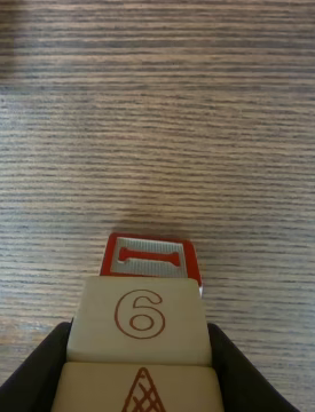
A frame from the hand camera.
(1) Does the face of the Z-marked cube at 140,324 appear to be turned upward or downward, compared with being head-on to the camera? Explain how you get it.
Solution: Normal (right, down, forward): x=0.08, y=-0.87, z=-0.49
Result: upward
